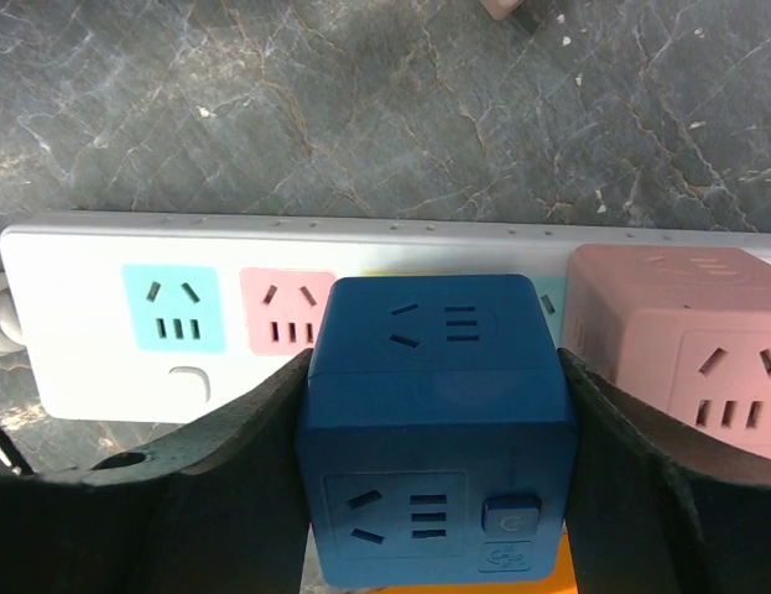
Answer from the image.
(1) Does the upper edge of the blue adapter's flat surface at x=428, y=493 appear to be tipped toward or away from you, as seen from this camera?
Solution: toward
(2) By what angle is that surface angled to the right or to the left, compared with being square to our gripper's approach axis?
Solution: 2 deg right
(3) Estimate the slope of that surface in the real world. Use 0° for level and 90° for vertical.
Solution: 12 deg
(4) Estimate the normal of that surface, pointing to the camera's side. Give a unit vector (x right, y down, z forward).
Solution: x=-0.06, y=0.52, z=-0.85
